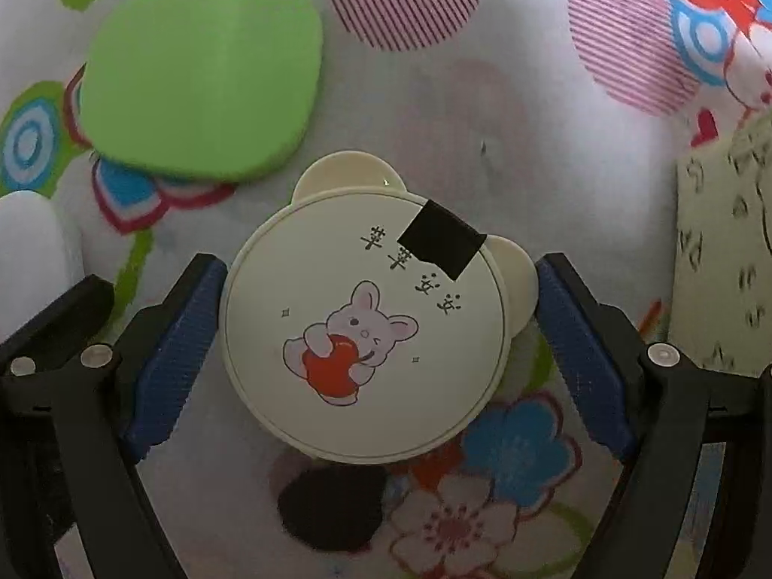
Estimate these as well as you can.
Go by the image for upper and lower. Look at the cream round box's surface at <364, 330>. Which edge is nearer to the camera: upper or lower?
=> the upper edge
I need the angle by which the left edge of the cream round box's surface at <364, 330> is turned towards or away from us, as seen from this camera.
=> 3° away from us
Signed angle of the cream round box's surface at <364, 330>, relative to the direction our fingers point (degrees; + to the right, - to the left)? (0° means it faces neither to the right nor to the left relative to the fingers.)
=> -1
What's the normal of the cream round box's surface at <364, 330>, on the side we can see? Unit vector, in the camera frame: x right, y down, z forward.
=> x=-0.01, y=0.12, z=-0.99
